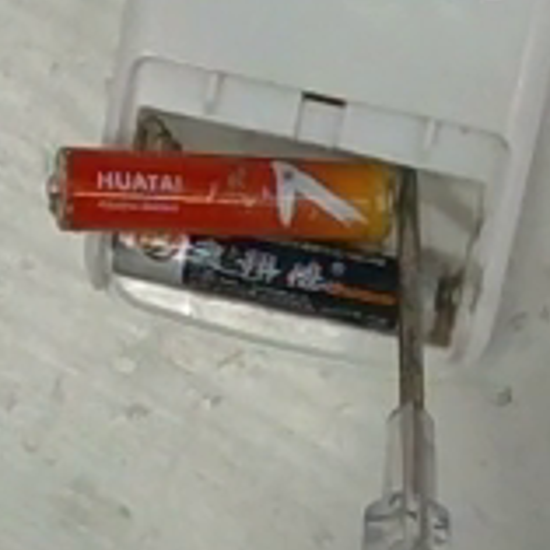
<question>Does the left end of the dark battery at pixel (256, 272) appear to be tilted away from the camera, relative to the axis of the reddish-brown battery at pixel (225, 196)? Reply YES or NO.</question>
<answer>YES</answer>
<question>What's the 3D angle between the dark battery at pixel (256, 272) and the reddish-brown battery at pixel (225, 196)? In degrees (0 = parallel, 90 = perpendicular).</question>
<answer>13 deg</answer>
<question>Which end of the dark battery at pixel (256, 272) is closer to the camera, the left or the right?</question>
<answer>The right end</answer>
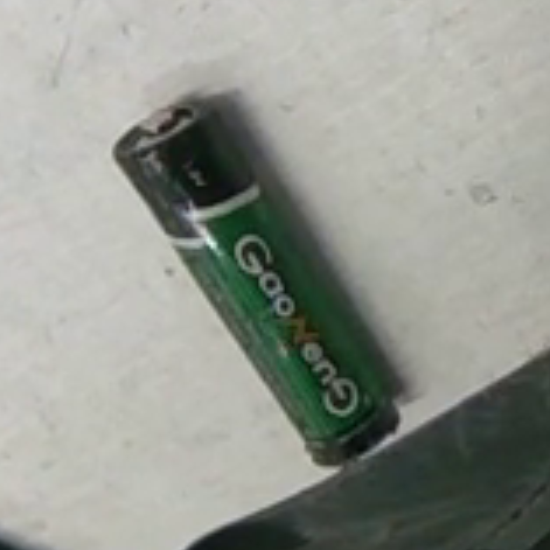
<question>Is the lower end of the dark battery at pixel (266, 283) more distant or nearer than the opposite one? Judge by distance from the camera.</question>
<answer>More distant</answer>
